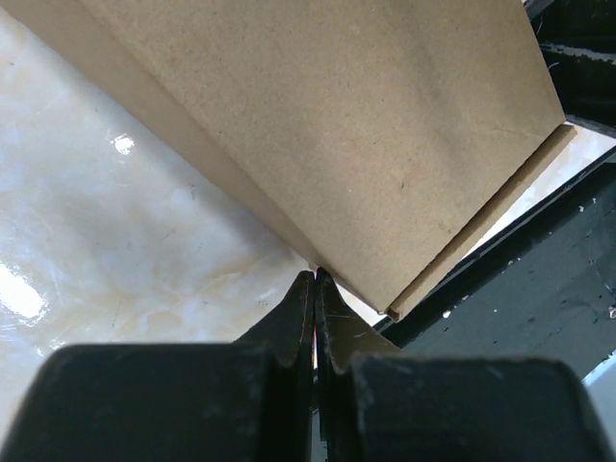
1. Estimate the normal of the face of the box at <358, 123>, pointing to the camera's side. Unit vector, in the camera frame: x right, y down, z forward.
x=0.32, y=0.27, z=-0.91
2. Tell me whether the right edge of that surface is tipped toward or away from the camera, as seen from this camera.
Away.
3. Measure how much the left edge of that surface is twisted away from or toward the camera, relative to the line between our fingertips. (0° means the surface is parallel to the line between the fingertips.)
Toward by 21 degrees.
